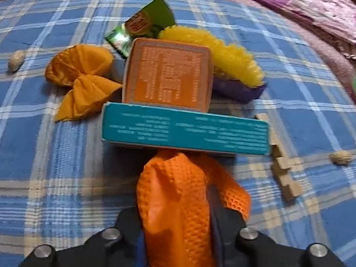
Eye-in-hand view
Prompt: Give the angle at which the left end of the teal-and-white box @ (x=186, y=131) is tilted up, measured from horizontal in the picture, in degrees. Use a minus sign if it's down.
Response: 7

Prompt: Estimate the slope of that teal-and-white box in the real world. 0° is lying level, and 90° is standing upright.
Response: 1 degree.

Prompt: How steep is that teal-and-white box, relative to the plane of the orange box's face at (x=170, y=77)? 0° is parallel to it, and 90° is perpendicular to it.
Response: 0 degrees.

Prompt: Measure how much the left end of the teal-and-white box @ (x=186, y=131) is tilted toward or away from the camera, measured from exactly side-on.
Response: 8 degrees toward the camera.

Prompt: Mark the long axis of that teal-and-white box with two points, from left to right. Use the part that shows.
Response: (x=101, y=120) and (x=270, y=142)

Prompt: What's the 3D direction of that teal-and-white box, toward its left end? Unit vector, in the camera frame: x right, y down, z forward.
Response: [-0.99, -0.13, -0.08]

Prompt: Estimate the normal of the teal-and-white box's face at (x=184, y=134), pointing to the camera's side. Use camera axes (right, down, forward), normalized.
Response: [0.10, -0.15, -0.98]

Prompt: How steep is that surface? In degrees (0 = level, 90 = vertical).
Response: 28 degrees.

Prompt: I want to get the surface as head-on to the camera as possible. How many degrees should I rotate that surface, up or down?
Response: Turn it 9 degrees down.

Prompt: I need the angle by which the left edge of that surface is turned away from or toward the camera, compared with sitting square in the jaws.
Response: 6 degrees toward the camera.

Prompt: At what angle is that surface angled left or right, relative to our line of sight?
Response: 8 degrees right.

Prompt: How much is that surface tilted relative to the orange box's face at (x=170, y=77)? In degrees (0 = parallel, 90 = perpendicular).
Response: 3 degrees.

